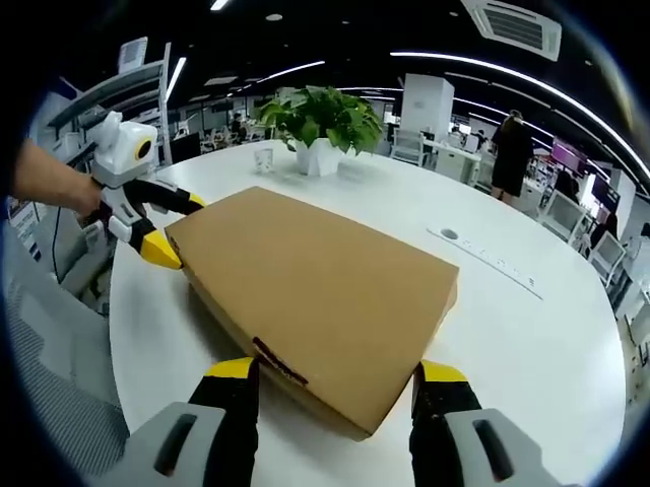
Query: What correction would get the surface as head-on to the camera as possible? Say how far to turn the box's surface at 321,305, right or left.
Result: turn it right by 1°
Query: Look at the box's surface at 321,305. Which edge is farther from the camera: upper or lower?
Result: upper
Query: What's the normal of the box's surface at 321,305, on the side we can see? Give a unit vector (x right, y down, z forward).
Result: x=0.00, y=-0.82, z=-0.57
